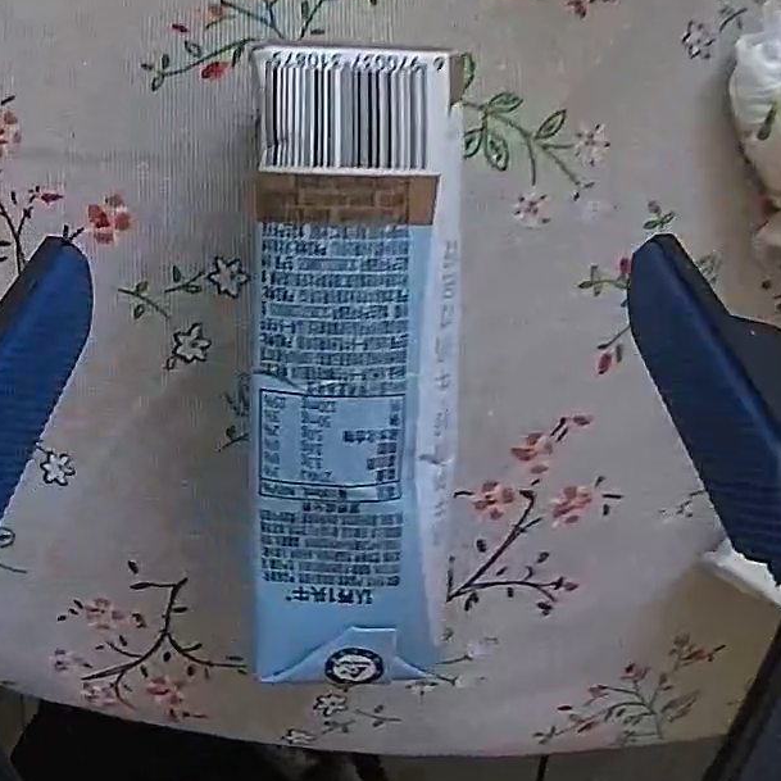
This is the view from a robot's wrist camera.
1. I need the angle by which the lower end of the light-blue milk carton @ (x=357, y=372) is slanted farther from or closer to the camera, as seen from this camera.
19 deg farther.
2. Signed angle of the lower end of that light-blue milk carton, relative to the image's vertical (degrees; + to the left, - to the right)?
3
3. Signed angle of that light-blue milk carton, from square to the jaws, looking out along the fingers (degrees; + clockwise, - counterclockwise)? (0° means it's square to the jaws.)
2
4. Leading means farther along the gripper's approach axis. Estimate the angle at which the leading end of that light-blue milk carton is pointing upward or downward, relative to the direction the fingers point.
67 deg up.
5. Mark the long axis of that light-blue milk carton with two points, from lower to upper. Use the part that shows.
(x=342, y=689) and (x=372, y=47)
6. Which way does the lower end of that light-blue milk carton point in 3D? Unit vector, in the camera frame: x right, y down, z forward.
[-0.05, 0.96, 0.29]
